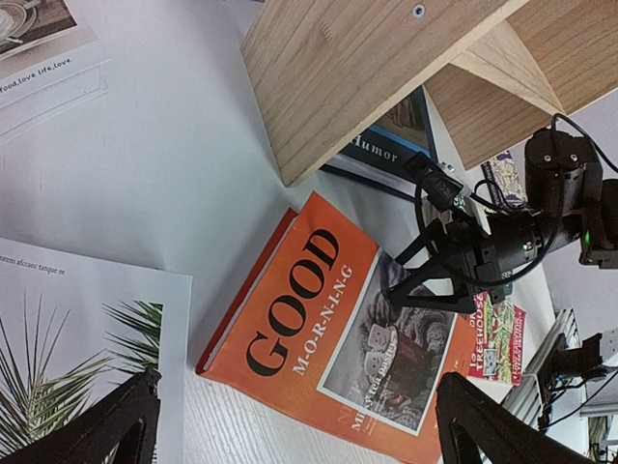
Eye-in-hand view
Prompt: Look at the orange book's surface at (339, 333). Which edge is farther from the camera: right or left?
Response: Right.

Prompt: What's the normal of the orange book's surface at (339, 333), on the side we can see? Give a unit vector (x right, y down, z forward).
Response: [0.49, -0.27, -0.83]

